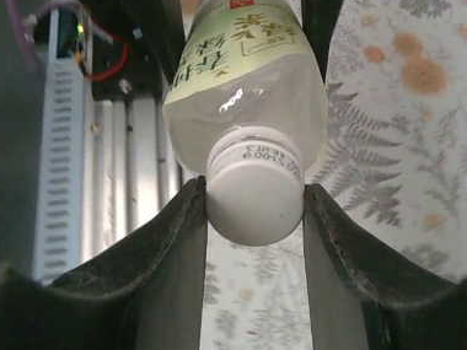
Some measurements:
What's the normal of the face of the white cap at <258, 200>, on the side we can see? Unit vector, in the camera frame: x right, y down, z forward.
[-0.06, 0.42, -0.90]
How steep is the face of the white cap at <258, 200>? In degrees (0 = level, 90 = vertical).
46 deg.
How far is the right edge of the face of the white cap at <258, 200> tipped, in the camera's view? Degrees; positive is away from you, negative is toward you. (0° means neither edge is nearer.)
-1
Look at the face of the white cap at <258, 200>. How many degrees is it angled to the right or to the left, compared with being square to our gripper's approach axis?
0 deg.
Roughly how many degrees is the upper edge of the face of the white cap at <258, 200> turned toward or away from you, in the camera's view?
Toward by 28 deg.
